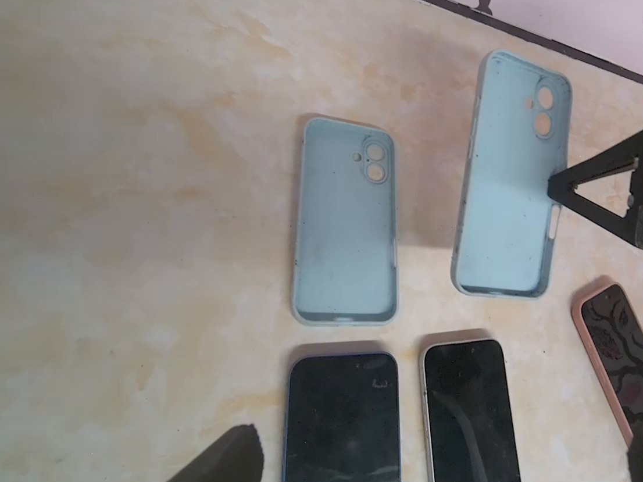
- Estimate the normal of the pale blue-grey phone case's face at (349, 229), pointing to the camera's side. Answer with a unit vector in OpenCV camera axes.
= [0.18, -0.30, -0.94]
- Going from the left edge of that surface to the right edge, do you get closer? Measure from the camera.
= No.
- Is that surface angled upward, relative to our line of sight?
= Yes.
